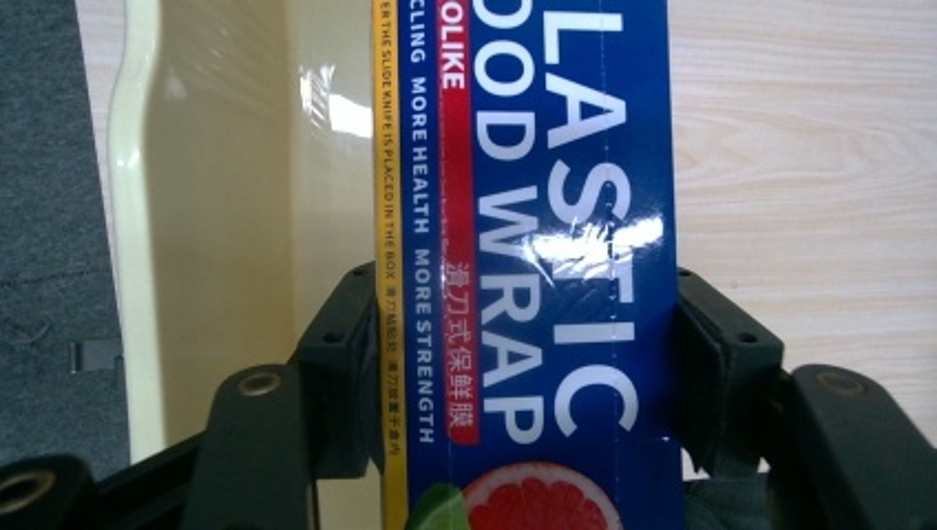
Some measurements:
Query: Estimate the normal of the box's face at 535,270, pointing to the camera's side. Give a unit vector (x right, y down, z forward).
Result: x=0.07, y=-0.05, z=-1.00
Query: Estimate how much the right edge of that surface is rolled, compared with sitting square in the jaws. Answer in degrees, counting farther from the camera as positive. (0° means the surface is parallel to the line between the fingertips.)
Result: 4
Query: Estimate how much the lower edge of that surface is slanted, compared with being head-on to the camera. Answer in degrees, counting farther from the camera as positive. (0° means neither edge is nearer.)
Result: -2
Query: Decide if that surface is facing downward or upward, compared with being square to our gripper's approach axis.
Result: upward
